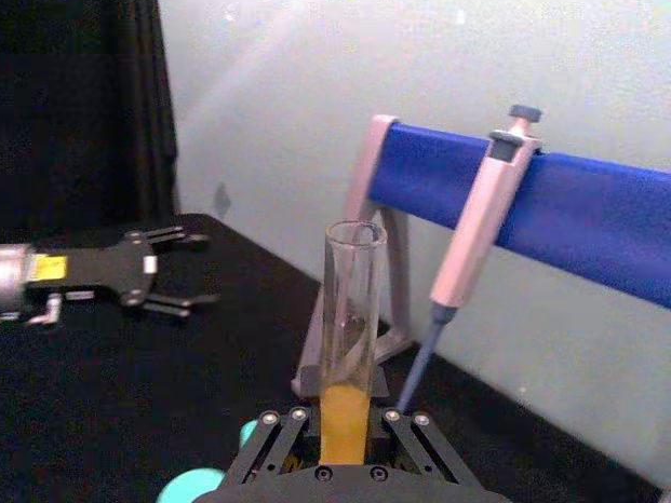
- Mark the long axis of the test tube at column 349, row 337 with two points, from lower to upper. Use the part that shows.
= column 345, row 465 and column 353, row 221
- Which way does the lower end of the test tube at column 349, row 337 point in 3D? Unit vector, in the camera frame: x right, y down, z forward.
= x=-0.01, y=0.91, z=0.41
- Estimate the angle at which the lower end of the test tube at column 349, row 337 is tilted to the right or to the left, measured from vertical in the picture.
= 2 deg left
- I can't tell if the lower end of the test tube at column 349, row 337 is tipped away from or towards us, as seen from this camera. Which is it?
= Away
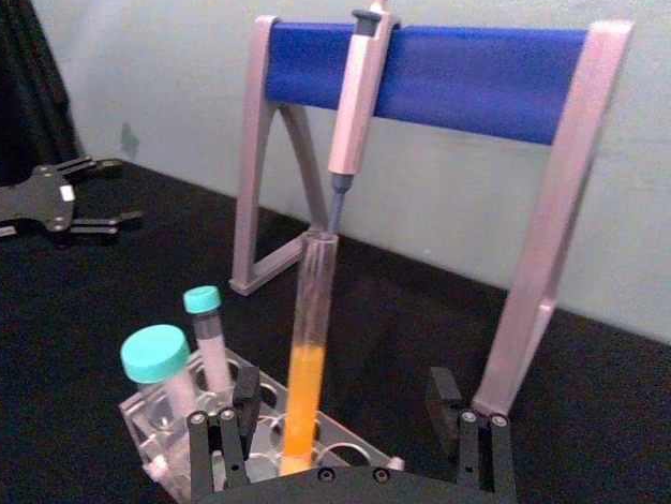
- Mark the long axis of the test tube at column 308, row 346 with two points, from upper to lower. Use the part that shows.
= column 321, row 231 and column 293, row 475
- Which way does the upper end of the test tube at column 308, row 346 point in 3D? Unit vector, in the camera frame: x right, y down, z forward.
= x=0.12, y=-0.96, z=-0.26
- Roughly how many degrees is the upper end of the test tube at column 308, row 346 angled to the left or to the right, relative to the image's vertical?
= 6 deg right
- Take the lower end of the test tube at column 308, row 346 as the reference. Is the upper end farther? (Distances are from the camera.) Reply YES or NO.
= NO
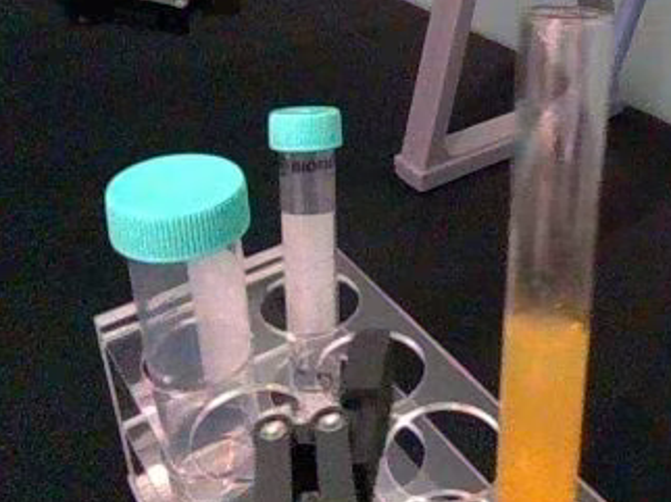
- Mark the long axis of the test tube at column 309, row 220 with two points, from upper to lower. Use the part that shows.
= column 308, row 107 and column 310, row 337
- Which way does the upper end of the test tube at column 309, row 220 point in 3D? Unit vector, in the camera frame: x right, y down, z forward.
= x=-0.02, y=-0.95, z=-0.31
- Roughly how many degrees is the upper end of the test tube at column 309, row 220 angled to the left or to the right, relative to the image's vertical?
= 0 deg
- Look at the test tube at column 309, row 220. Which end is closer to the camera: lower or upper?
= Upper
